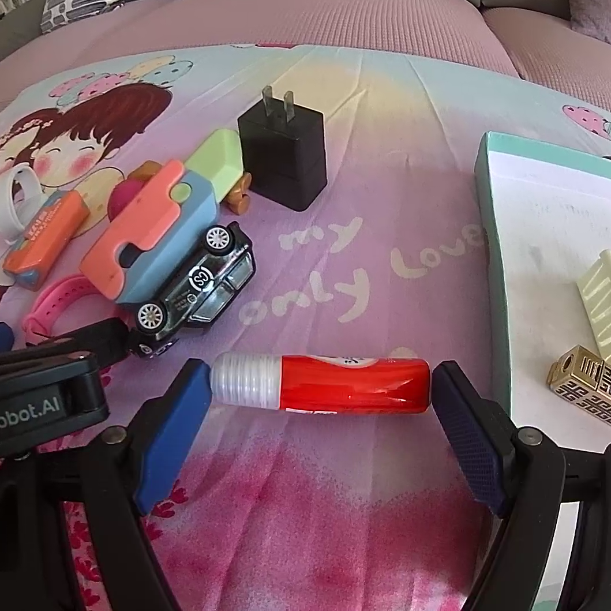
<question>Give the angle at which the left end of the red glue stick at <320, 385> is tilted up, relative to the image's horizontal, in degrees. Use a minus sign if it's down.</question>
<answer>3</answer>
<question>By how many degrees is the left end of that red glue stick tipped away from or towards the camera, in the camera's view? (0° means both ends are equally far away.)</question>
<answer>Towards the camera by 5 deg.</answer>
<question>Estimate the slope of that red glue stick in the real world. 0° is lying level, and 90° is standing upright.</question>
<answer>8 deg.</answer>
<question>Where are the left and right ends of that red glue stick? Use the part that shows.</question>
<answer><209, 375> and <430, 388></answer>
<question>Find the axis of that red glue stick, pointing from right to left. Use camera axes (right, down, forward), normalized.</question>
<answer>[-1.00, -0.08, -0.02]</answer>
